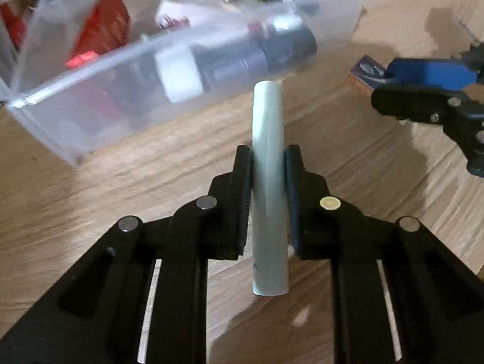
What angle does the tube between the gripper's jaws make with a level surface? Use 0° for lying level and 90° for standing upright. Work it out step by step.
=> Ends: upper (267, 81); lower (272, 296)
Axis, lower to upper (right, down, forward): x=0.02, y=-0.98, z=0.20
Up: x=-0.04, y=-0.31, z=-0.95
Result: 6°
